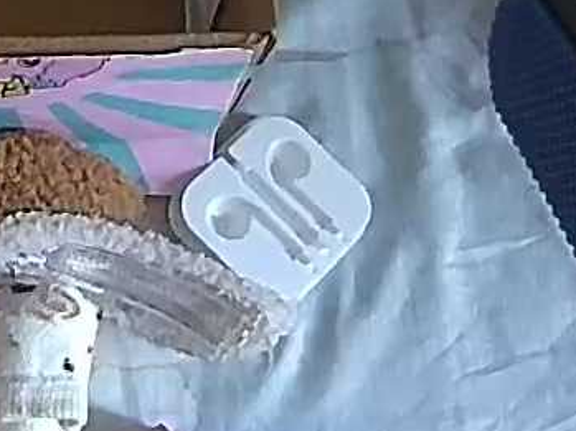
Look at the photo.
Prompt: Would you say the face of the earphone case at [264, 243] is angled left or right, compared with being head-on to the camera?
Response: right

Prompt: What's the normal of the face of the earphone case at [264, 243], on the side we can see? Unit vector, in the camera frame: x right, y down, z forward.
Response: x=0.21, y=0.02, z=-0.98

